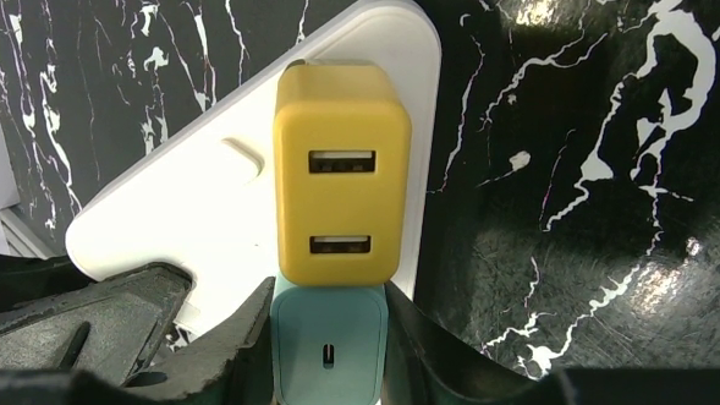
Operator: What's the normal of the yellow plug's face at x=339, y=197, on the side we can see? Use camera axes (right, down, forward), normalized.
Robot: (0.09, 0.42, -0.91)
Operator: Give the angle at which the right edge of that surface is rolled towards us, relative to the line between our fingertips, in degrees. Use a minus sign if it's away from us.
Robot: -2
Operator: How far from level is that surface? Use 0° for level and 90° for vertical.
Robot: 40°.
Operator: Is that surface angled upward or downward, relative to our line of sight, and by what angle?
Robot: Downward by 24°.
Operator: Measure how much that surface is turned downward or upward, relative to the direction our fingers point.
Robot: Upward by 22°.
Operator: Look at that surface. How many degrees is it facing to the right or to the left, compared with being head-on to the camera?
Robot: To the right by 3°.
